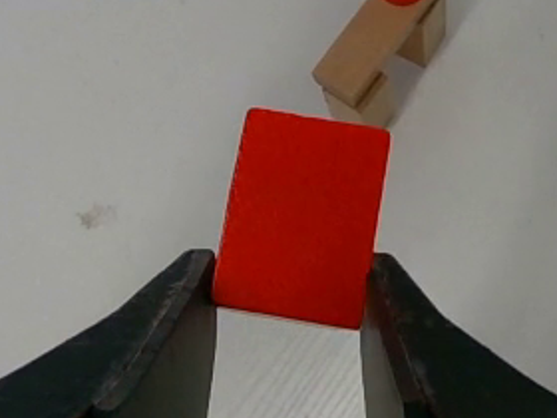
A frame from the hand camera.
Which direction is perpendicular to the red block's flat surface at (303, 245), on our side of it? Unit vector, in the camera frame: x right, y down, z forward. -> [-0.05, -0.12, -0.99]
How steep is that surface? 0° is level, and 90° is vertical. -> 12 degrees.
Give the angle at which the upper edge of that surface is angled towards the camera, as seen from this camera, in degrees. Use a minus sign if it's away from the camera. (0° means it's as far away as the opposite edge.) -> -4
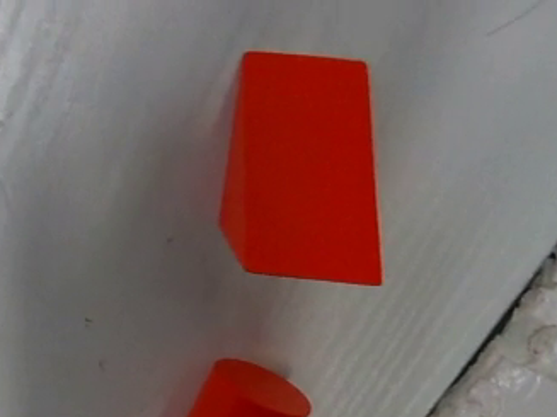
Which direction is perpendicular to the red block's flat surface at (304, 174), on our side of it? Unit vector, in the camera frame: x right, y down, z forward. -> [0.23, -0.54, -0.81]
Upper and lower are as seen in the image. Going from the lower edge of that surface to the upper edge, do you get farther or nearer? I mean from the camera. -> Farther.
